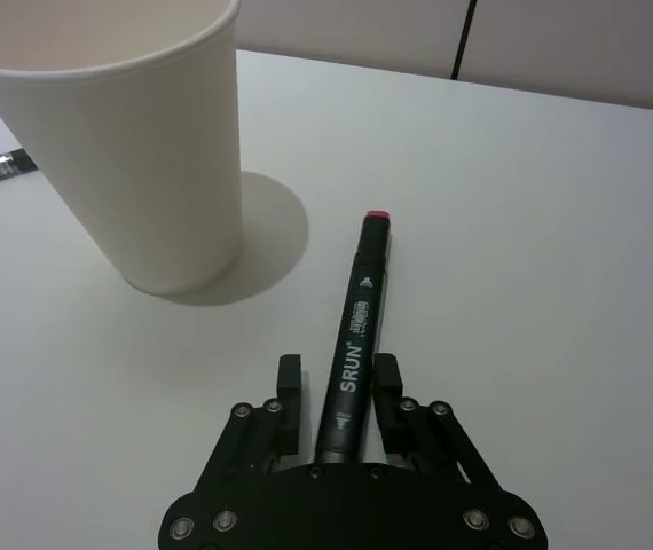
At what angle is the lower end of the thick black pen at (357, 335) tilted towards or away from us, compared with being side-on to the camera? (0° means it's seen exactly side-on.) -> 36 deg towards
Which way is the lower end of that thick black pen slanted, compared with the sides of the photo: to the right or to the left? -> Left
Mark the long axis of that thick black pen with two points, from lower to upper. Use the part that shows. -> (337, 466) and (377, 210)
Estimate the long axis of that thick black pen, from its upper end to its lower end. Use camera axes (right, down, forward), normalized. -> x=-0.17, y=0.75, z=-0.64
